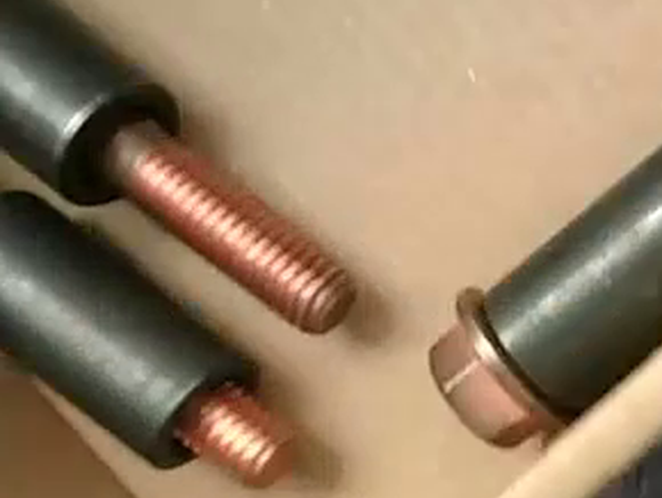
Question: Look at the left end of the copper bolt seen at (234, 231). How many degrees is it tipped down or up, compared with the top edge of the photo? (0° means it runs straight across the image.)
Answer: up by 38°

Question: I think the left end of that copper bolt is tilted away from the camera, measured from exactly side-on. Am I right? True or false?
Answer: true

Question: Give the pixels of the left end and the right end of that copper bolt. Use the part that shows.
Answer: (113, 137) and (343, 315)

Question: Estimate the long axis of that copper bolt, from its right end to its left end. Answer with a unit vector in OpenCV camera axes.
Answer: x=-0.74, y=-0.59, z=0.31

